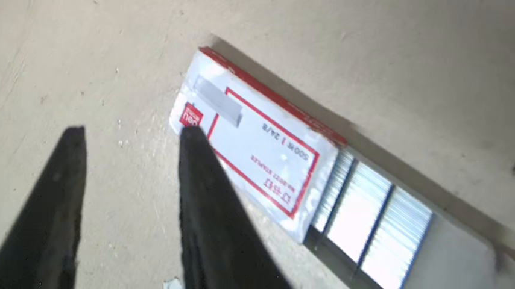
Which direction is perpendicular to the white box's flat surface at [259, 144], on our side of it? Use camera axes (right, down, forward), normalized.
[-0.40, 0.18, -0.90]
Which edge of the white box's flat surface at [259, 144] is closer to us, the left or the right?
right
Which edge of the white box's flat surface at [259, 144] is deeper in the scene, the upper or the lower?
lower
